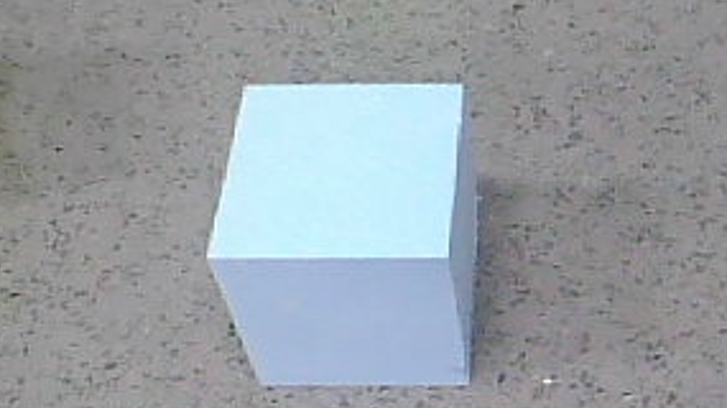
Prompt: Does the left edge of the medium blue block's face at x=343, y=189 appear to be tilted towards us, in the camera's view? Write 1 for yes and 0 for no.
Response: 0

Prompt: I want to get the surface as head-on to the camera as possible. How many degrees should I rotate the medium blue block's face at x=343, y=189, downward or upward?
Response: Turn it 41° down.

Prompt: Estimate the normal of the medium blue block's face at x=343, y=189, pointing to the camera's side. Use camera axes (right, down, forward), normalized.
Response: (-0.15, -0.64, -0.75)

